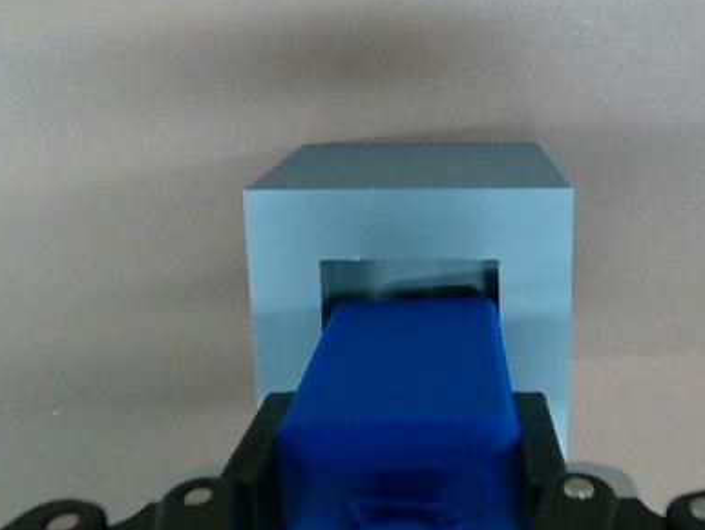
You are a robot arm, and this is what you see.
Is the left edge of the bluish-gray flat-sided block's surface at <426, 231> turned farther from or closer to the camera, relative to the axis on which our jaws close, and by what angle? 1 degree closer to the camera.
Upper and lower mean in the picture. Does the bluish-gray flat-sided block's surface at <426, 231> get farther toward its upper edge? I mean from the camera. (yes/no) No.
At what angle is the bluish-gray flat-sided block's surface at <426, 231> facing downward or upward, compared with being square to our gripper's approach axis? 3 degrees downward.
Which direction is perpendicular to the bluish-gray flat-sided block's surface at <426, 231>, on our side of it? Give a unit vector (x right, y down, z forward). [-0.13, 0.32, -0.94]
